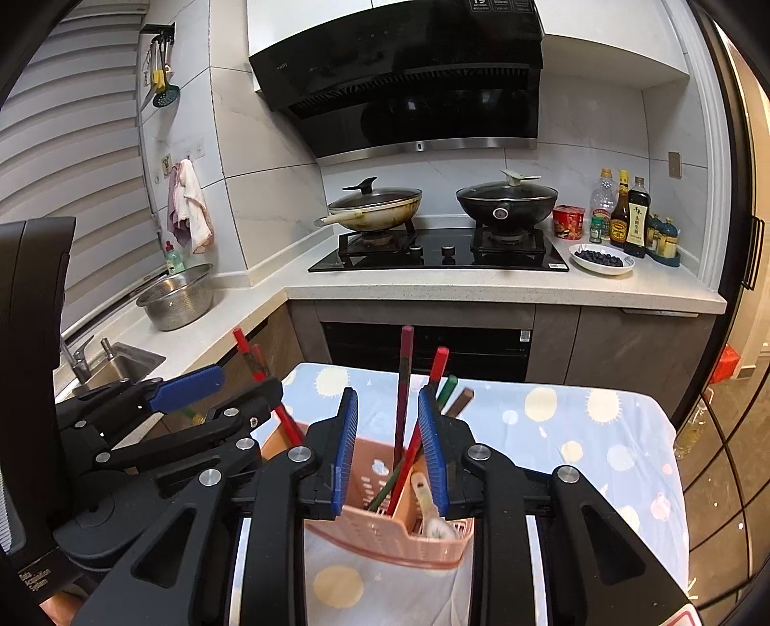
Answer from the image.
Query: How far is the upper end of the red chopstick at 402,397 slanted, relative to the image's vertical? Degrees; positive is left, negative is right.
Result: -5
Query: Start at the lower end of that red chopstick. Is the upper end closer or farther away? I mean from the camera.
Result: Closer
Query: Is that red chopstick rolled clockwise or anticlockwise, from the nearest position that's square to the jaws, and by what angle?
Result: 3 degrees clockwise
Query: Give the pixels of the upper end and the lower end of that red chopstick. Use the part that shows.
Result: 408,325 and 396,467
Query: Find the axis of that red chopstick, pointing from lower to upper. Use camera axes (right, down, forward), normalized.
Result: [0.05, -0.97, -0.22]
